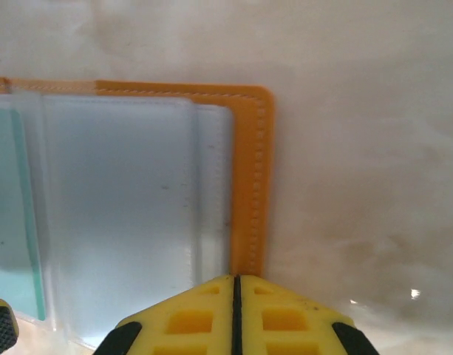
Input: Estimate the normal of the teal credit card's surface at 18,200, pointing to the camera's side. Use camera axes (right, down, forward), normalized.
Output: (-0.27, 0.17, -0.95)
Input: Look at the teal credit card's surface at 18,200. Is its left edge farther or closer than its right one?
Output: Farther
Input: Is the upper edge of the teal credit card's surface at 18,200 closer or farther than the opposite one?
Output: Closer
